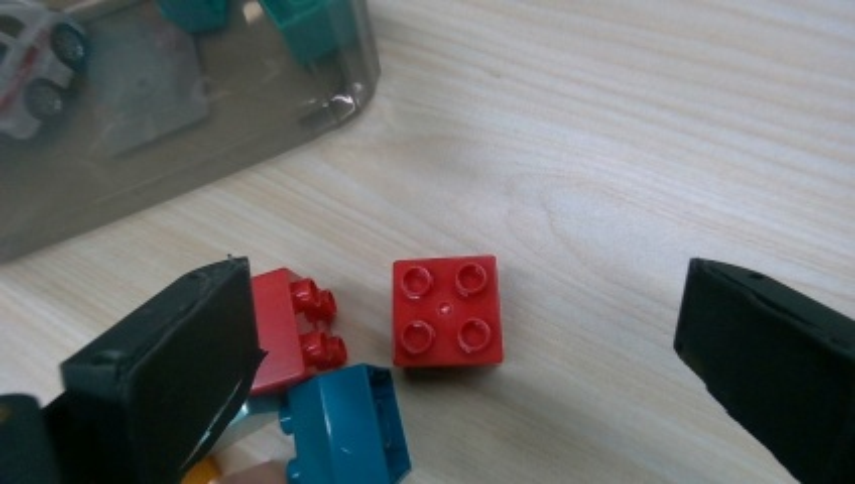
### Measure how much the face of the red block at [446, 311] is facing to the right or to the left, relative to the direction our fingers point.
3° to the left

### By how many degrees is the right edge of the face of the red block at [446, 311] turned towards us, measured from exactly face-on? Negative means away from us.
0

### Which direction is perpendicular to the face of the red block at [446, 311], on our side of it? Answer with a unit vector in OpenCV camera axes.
[-0.04, -0.23, -0.97]

